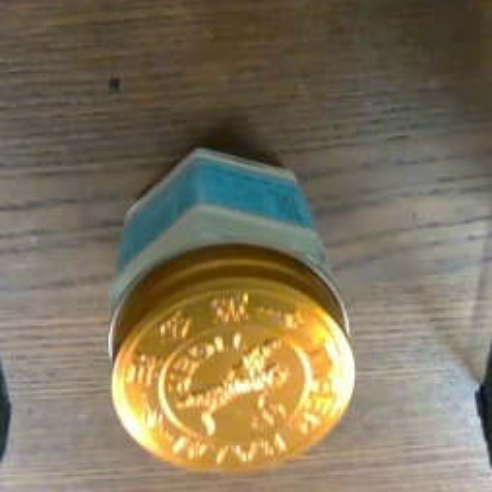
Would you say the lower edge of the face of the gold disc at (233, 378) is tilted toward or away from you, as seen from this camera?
Away

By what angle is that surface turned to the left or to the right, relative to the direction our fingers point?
Right by 6°

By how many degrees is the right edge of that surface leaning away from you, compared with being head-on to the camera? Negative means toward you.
5

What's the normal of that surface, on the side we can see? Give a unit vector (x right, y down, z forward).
(0.09, 0.48, -0.87)

